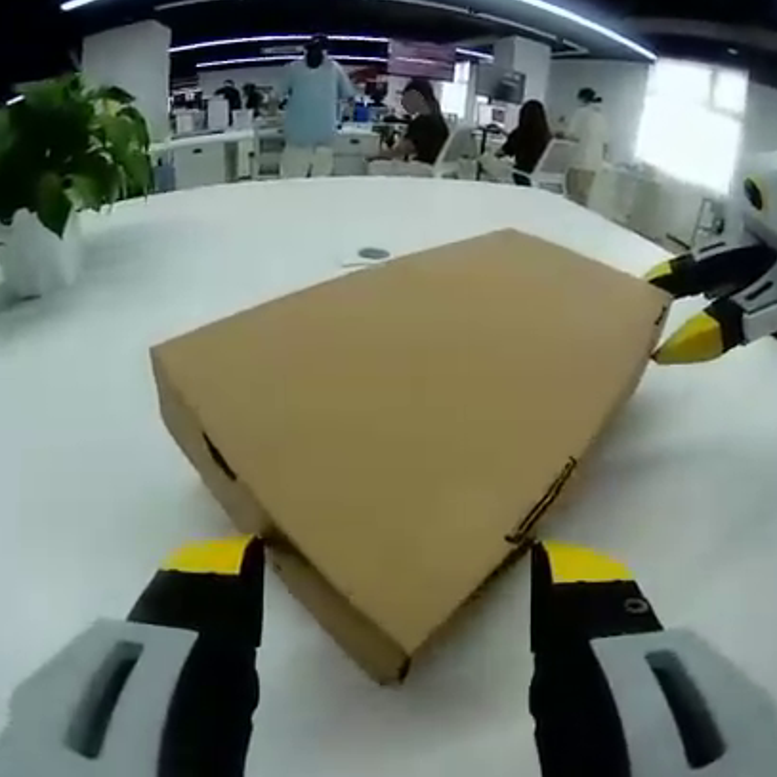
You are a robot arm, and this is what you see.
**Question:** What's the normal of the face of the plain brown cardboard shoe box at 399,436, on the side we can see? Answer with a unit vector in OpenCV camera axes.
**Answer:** x=0.07, y=-0.76, z=-0.65

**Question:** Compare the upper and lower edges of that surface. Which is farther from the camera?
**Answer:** upper

